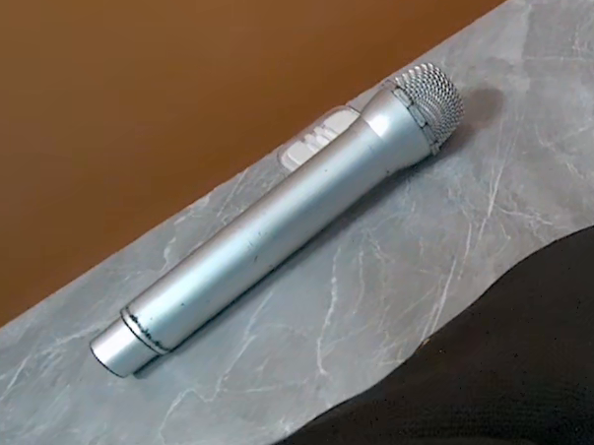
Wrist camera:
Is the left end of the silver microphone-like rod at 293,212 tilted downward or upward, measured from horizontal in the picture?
down

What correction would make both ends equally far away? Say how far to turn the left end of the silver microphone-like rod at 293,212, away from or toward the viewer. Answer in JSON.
{"turn": "toward", "degrees": 2}

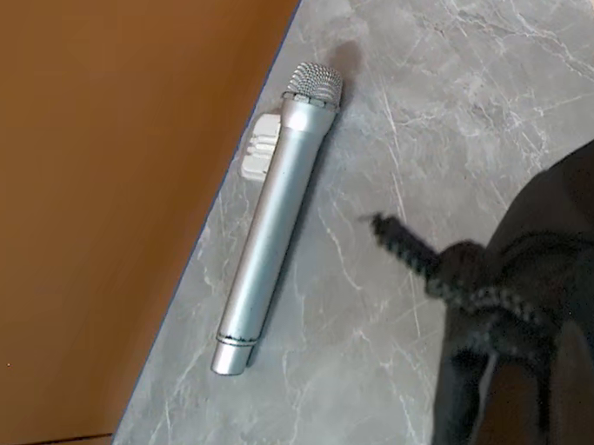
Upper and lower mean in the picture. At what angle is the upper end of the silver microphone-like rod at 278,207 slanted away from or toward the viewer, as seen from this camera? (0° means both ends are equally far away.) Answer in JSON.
{"direction": "toward", "degrees": 6}

